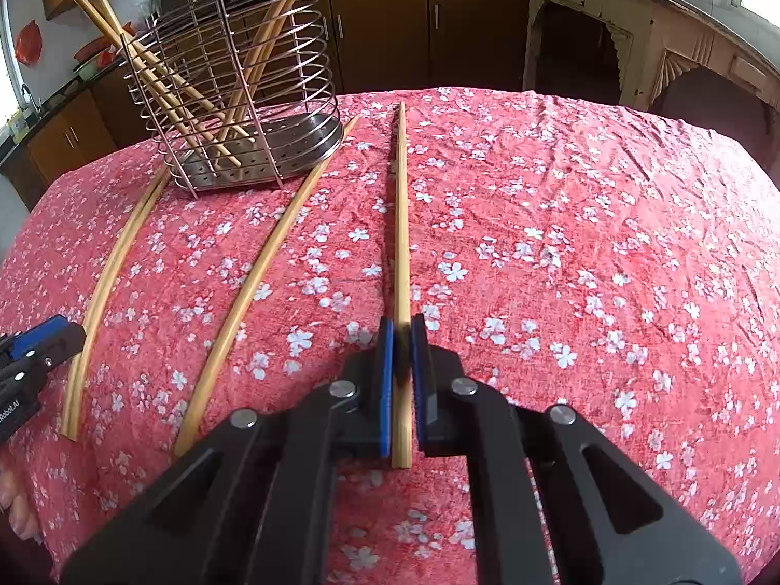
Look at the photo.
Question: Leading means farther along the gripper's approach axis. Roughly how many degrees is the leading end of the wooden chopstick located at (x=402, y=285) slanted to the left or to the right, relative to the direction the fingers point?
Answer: 0°

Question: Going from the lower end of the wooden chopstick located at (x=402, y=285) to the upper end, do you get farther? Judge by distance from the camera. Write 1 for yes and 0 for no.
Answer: 1

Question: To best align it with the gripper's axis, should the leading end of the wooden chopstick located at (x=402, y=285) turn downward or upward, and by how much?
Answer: turn it downward by 35°

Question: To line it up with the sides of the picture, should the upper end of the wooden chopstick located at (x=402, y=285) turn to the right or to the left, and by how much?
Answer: 0°

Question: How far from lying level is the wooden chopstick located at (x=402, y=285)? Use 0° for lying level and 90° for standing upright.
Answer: 0°

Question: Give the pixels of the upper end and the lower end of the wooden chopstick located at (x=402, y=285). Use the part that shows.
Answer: (x=401, y=101) and (x=402, y=468)

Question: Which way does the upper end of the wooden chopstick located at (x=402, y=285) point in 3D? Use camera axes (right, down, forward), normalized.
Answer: [0.02, -0.85, 0.53]

